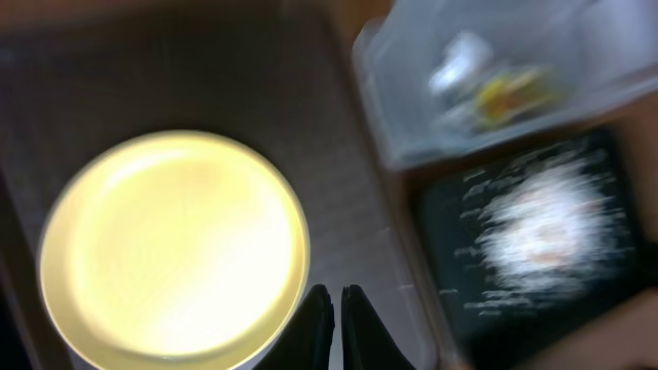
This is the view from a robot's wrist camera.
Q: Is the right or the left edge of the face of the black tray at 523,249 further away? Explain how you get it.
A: Normal (right, down, forward): [0.26, -0.08, -0.96]
Result: right
